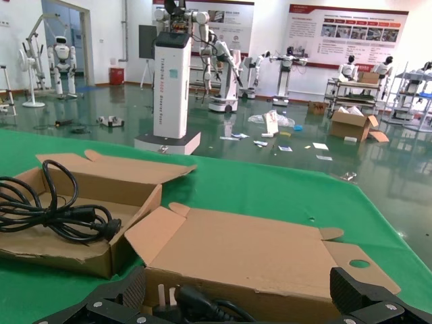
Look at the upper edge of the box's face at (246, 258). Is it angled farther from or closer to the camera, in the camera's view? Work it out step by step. Normal (right, down, forward): x=0.12, y=-0.98, z=-0.15
Result: Farther from the camera
